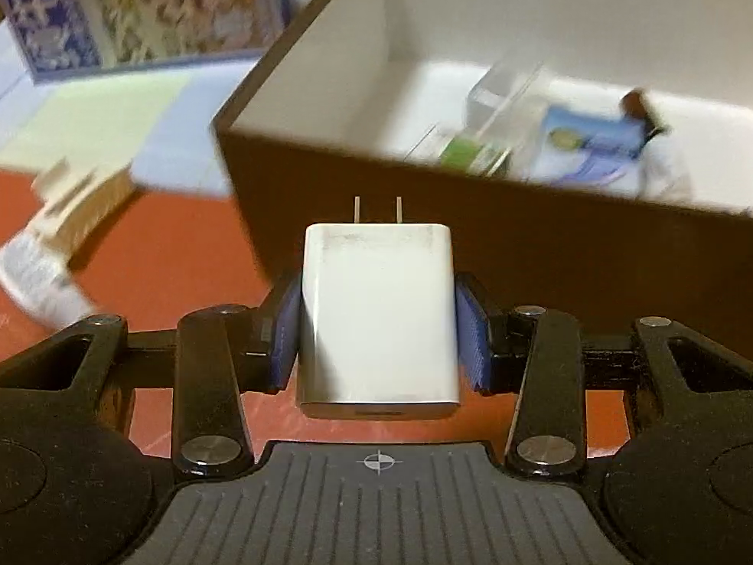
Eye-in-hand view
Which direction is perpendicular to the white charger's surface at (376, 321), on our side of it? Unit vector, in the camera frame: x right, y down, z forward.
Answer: [-0.05, -0.35, -0.93]
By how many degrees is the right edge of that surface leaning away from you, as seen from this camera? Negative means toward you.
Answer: -3
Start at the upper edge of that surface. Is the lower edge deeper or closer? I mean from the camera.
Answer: Closer.
